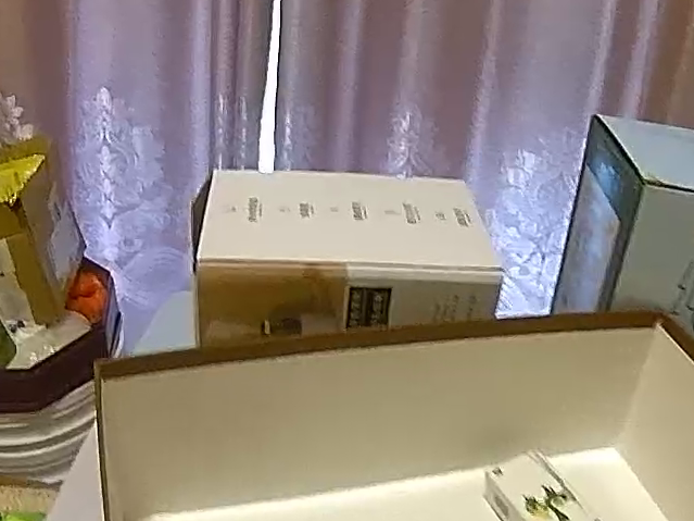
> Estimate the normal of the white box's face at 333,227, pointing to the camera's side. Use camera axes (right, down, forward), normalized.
(0.07, -0.86, -0.51)
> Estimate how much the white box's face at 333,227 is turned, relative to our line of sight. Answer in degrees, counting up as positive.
61
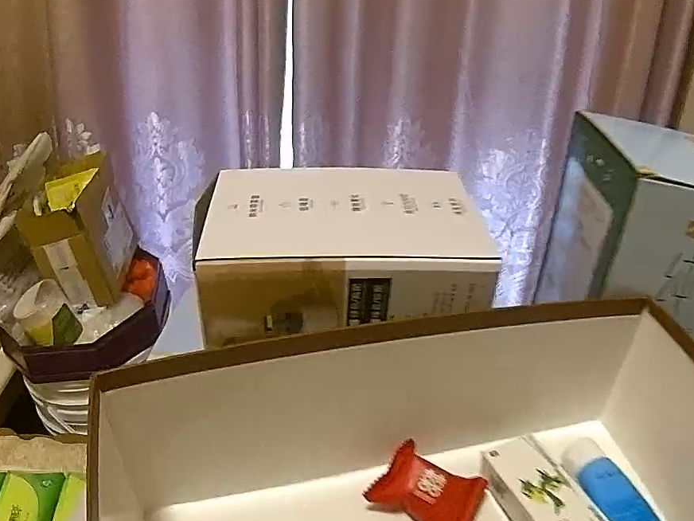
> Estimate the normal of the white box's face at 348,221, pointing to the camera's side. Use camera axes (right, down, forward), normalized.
(0.03, -0.83, -0.55)
